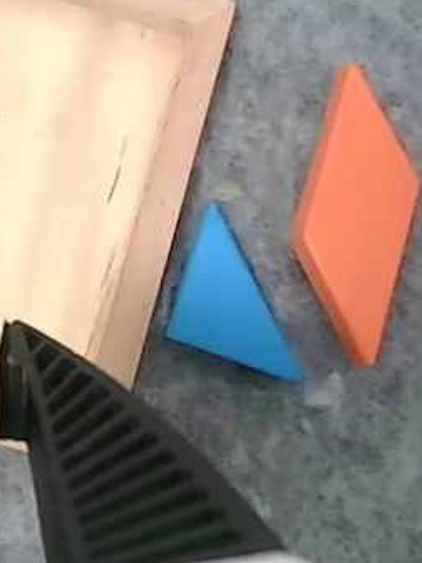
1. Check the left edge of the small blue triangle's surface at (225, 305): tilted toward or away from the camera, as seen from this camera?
Toward.
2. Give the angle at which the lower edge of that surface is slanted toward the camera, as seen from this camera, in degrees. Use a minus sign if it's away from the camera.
3
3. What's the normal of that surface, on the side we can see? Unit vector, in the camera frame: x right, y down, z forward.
x=0.23, y=-0.08, z=-0.97
